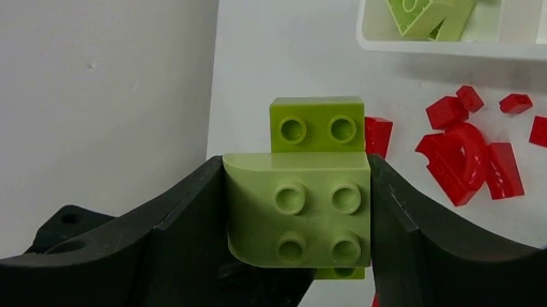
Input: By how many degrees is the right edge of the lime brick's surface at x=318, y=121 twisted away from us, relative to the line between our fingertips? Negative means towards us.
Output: -3
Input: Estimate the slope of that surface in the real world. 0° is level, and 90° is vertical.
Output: 53°.
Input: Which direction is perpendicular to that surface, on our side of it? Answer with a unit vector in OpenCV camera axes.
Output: x=-0.15, y=0.20, z=-0.97
